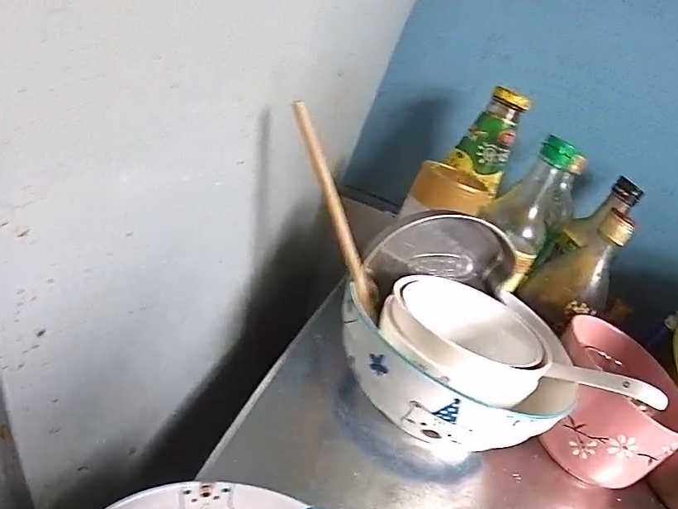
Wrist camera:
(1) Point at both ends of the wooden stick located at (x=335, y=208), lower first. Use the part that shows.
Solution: (x=371, y=317) and (x=295, y=102)
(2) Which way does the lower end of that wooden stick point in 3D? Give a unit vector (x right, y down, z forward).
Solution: (0.28, 0.84, 0.47)
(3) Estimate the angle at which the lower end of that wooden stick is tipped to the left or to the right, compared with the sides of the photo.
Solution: 19° to the right
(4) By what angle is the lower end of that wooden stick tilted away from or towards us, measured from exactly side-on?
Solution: 24° away from us
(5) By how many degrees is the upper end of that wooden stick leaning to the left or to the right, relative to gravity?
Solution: 33° to the left
